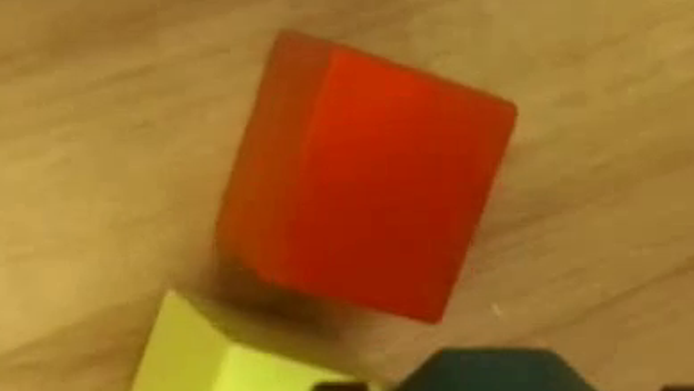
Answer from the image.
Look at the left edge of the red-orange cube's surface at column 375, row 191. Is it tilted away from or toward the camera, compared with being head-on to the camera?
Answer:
toward the camera
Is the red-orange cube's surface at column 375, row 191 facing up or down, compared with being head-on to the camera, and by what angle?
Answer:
down by 18°
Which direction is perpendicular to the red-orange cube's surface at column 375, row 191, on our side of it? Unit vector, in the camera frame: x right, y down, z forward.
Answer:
[0.19, 0.30, -0.93]
